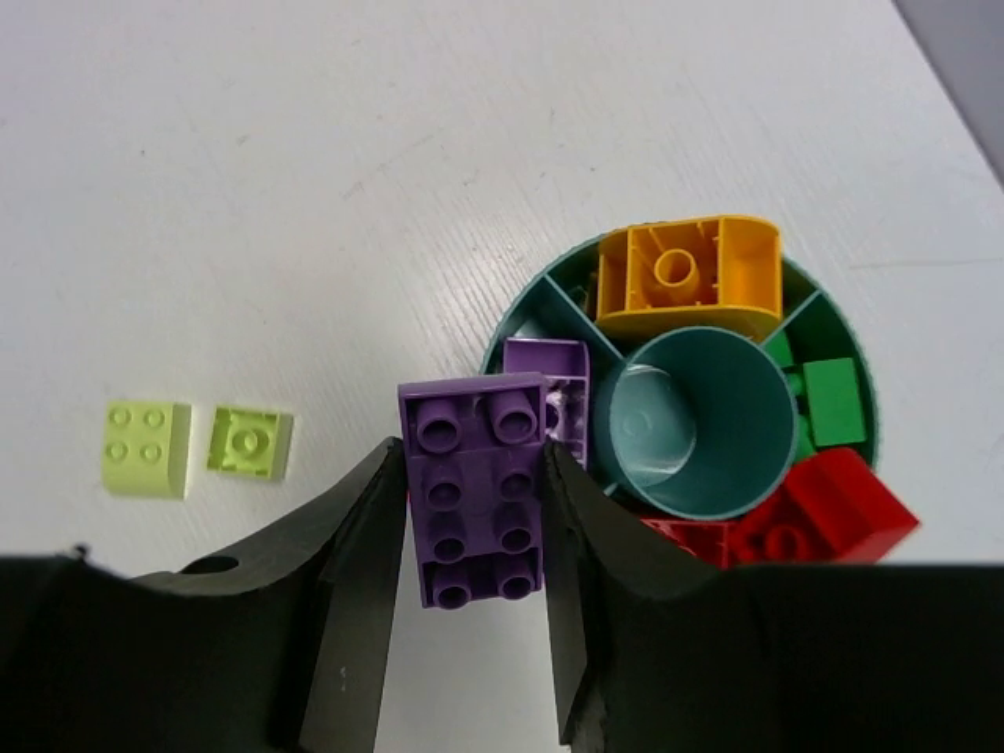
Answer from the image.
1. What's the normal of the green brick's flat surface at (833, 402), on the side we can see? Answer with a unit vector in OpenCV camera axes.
x=-0.03, y=-0.09, z=-1.00
